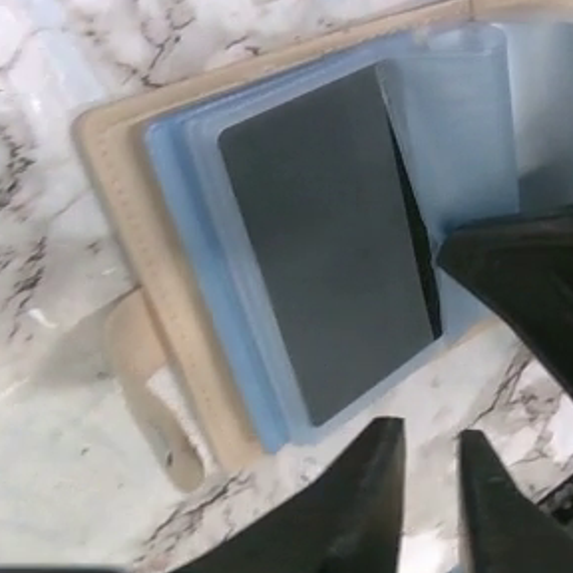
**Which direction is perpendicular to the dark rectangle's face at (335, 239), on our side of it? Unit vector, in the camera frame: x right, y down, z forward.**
[0.42, 0.32, -0.85]

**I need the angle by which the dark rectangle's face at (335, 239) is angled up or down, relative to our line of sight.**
Down by 18 degrees

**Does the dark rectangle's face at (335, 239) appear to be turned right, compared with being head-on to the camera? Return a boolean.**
True

